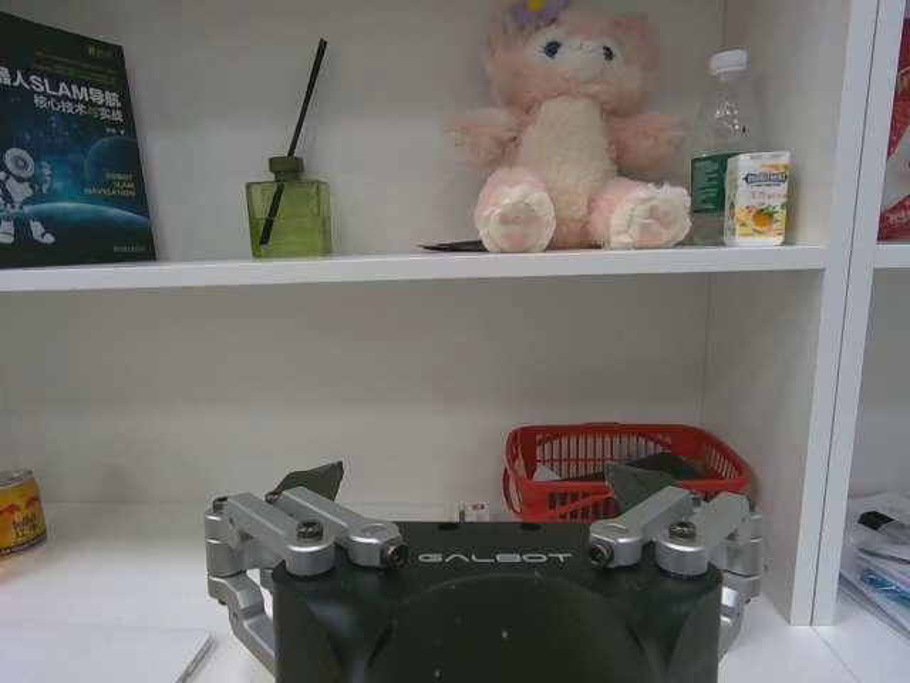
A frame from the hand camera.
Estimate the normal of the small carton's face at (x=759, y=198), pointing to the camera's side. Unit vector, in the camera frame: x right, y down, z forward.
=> [-0.19, 0.18, -0.96]
